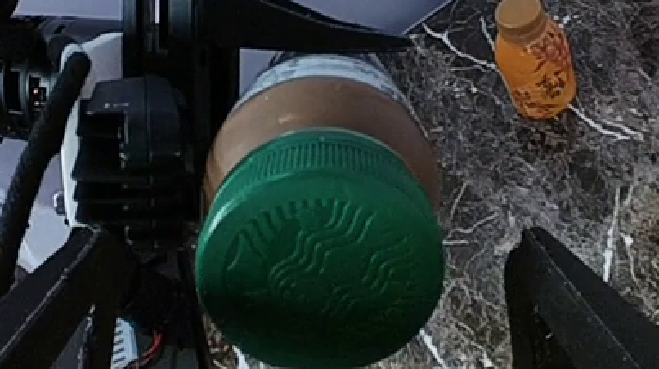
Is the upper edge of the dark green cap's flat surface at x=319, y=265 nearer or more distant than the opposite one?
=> Nearer.
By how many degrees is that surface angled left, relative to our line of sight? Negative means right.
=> 2
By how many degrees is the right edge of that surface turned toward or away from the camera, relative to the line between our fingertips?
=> 2° toward the camera.
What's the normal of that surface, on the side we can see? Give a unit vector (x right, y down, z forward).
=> (-0.02, 0.45, -0.89)
